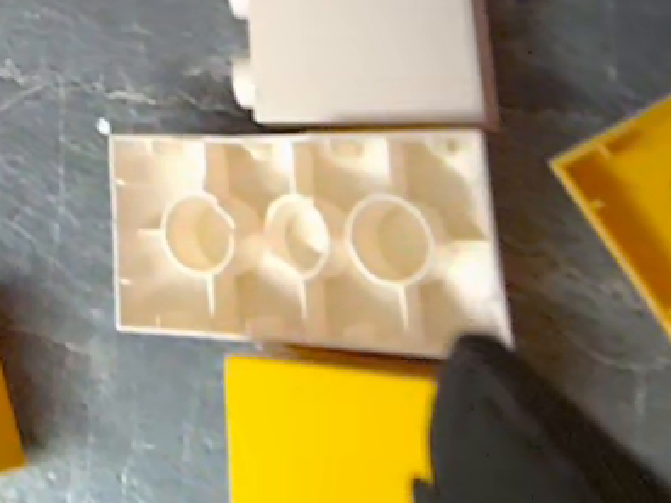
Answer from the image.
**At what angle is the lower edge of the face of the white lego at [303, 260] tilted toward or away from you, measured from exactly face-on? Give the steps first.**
Normal (right, down, forward): (-0.25, -0.10, -0.96)
Result: 6° toward me.

